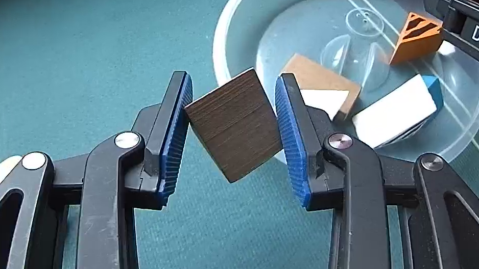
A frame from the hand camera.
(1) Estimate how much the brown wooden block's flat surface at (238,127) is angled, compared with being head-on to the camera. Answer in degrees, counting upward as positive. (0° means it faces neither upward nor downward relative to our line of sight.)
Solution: -19
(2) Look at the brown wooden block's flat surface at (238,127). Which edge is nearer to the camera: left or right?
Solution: the left edge
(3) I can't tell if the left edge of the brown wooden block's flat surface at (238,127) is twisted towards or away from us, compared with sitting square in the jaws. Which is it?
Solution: towards us
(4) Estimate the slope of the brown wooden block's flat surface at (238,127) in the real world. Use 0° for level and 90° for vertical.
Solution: 48°
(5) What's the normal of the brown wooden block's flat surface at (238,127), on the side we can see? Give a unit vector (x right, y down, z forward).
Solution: (0.36, 0.32, -0.88)
